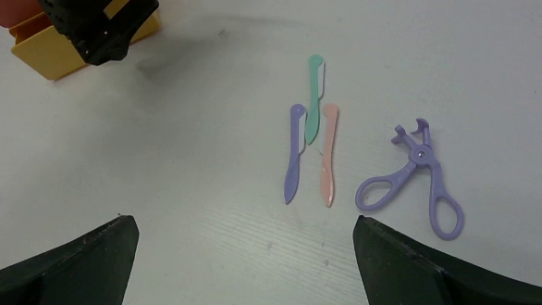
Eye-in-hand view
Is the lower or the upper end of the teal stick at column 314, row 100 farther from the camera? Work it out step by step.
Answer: Ends: lower column 310, row 144; upper column 318, row 55
Axis, upper to lower (right, down, forward): (-0.12, 0.89, -0.43)
Result: The upper end
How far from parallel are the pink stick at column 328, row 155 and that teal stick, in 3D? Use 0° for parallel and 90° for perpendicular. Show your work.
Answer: Ends: upper column 332, row 104; lower column 324, row 206
Axis, lower to upper (right, down, forward): (0.12, -0.91, 0.40)
Other ends: upper column 318, row 55; lower column 310, row 144
Other axis, lower to upper: (0.12, -0.89, 0.43)
Result: 2°
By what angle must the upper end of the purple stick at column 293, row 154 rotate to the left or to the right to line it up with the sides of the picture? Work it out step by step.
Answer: Ends: upper column 296, row 104; lower column 291, row 204
Result: Turn it to the left by 3°
